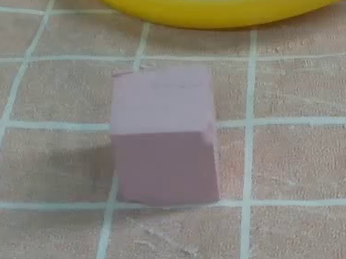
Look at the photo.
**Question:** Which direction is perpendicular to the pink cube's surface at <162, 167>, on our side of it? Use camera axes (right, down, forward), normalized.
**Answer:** x=-0.07, y=0.68, z=-0.73

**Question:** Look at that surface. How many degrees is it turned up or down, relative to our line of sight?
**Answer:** down by 45°

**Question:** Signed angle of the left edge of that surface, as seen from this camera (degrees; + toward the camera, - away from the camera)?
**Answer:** -6

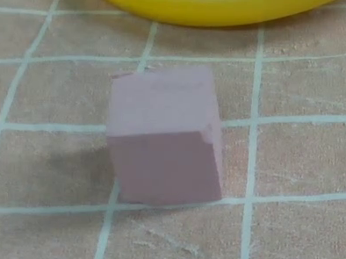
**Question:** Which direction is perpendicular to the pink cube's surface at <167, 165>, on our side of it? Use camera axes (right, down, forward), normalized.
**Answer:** x=-0.09, y=0.68, z=-0.73

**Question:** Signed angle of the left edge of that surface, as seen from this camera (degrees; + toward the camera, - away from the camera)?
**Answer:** -7

